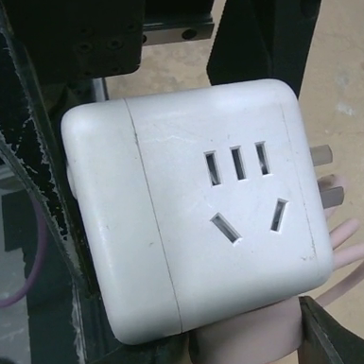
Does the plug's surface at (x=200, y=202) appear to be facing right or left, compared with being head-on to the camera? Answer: right
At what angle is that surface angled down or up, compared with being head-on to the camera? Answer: 6° up
